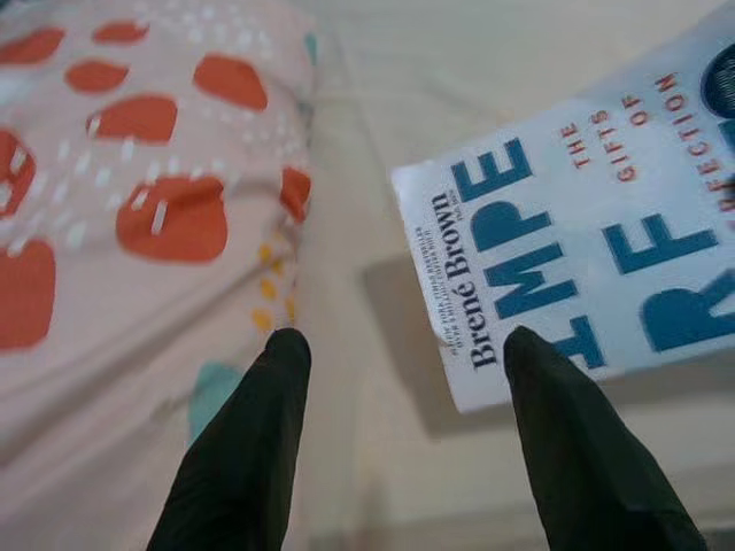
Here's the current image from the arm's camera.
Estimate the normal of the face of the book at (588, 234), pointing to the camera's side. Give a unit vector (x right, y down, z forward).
[-0.51, -0.18, -0.84]

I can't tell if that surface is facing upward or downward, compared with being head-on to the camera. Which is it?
Upward

